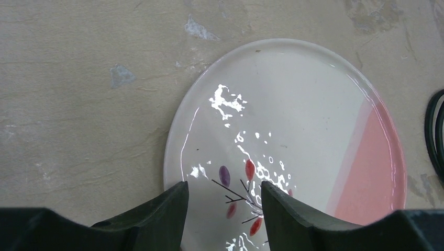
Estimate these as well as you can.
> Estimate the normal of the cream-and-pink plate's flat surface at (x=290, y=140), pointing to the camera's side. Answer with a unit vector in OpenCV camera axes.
(0.28, -0.14, -0.95)
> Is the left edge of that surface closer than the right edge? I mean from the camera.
yes
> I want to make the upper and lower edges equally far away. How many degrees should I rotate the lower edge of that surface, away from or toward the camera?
turn it 5 degrees away from the camera
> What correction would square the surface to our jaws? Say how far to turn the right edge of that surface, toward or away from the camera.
turn it 17 degrees toward the camera
